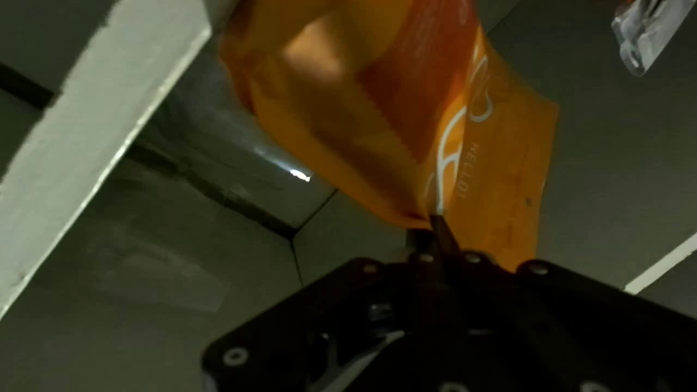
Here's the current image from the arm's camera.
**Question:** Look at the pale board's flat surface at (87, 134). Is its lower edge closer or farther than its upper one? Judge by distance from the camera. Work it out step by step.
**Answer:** Normal (right, down, forward): (0.33, 0.61, -0.72)
Result: farther

